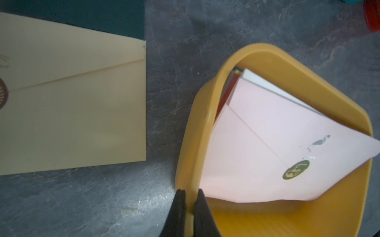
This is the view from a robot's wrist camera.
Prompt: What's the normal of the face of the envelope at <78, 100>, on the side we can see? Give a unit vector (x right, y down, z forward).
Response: [0.37, 0.05, -0.93]

